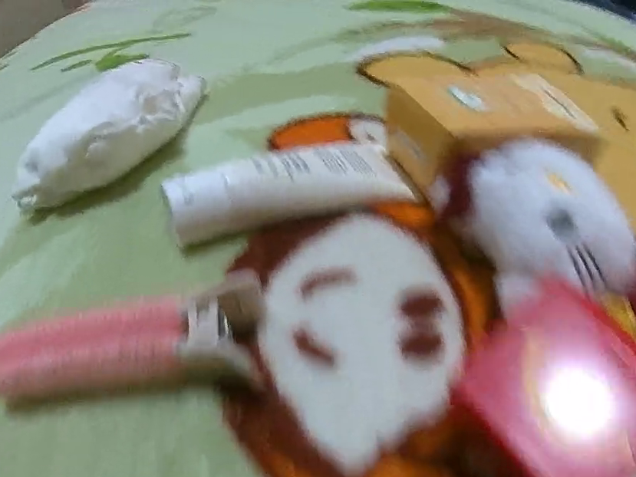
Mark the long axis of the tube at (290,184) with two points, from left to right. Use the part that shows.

(170,218) and (412,164)

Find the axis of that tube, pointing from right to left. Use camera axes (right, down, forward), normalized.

x=-0.87, y=0.25, z=-0.42

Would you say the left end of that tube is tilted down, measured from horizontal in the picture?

Yes.

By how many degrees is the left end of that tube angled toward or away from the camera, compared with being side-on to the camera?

25 degrees toward.

